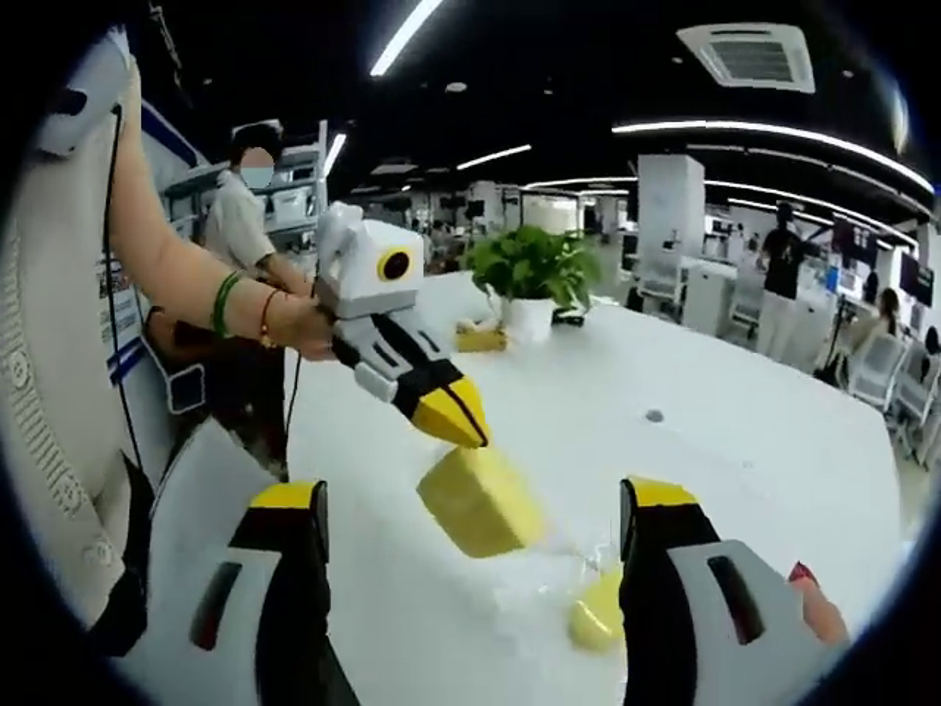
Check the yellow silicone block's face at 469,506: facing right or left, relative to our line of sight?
Left
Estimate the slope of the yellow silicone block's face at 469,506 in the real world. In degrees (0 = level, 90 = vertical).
71°
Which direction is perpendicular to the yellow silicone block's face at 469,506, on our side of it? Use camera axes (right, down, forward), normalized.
(-0.52, 0.06, -0.85)
